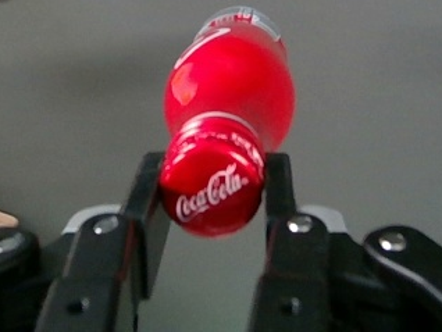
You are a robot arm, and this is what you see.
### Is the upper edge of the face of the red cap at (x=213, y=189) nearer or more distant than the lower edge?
nearer

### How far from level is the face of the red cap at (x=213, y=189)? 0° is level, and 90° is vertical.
5 deg

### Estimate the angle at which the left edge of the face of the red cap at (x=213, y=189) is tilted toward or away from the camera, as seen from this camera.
0 deg

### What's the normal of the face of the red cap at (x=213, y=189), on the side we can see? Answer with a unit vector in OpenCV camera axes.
(0.01, 0.39, -0.92)

